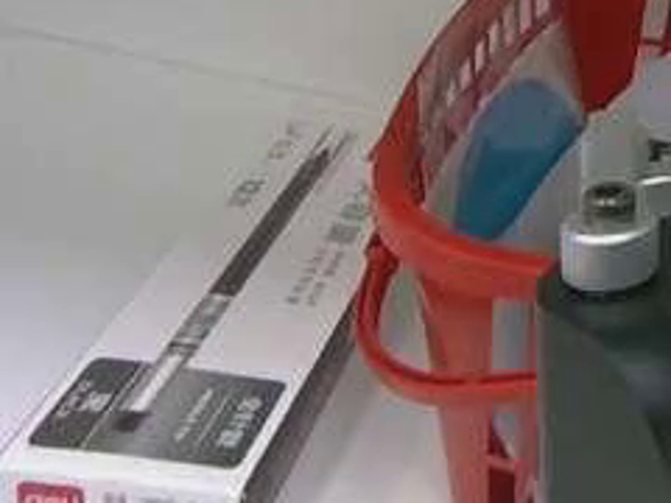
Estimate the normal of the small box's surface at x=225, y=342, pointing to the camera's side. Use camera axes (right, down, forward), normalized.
[-0.01, -0.75, -0.67]
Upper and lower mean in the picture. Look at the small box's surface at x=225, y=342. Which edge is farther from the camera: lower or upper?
the upper edge
